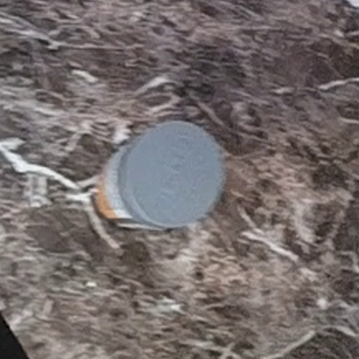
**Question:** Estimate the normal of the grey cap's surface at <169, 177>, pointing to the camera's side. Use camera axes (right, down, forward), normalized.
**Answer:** [0.27, -0.07, -0.96]

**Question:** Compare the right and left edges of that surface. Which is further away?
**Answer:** the right edge

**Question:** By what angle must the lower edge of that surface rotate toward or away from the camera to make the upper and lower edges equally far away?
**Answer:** turn it away from the camera by 4°

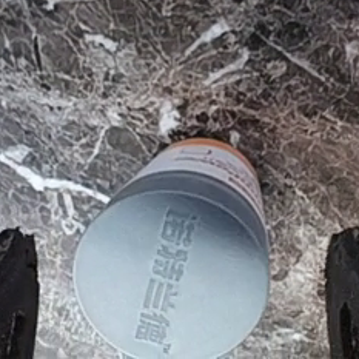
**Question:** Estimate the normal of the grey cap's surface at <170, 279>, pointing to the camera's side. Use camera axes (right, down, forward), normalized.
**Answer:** [-0.11, 0.19, -0.98]

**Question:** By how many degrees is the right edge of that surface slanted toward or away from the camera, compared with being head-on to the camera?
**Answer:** toward the camera by 8°

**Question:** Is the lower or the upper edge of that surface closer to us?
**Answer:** the upper edge

